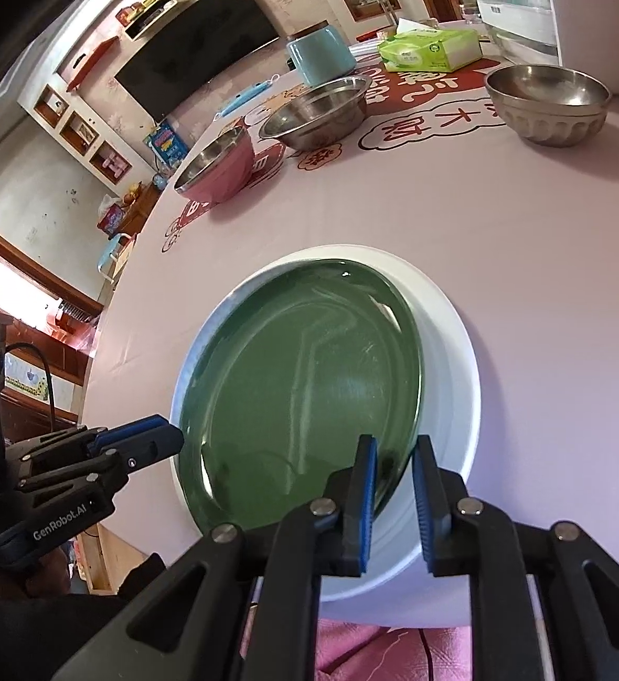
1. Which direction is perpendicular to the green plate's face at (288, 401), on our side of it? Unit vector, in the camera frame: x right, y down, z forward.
(-0.60, -0.38, -0.70)
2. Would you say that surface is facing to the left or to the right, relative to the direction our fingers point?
to the left
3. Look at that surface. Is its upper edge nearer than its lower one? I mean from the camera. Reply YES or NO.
NO
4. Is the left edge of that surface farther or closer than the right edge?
farther
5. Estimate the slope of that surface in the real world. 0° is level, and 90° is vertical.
5°
